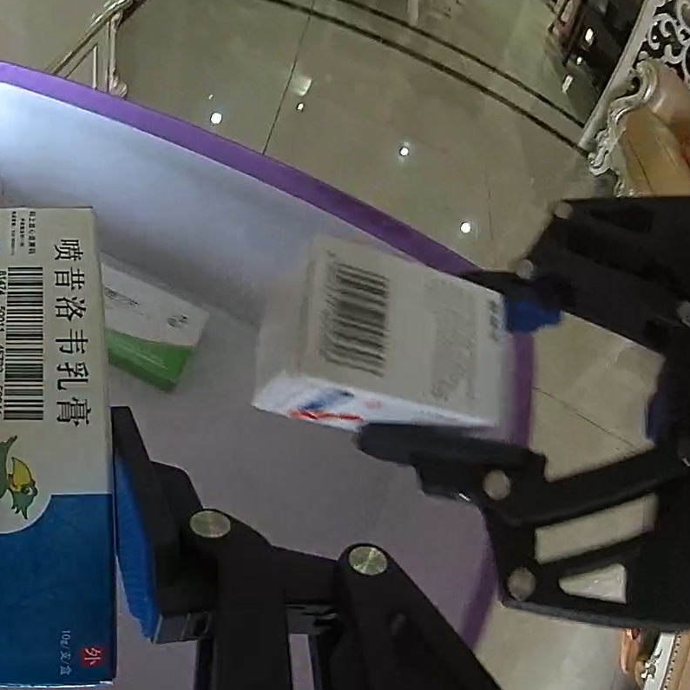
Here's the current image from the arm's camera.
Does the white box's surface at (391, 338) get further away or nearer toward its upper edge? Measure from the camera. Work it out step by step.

Normal (right, down, forward): [0.43, -0.29, -0.85]
Result: Further away.

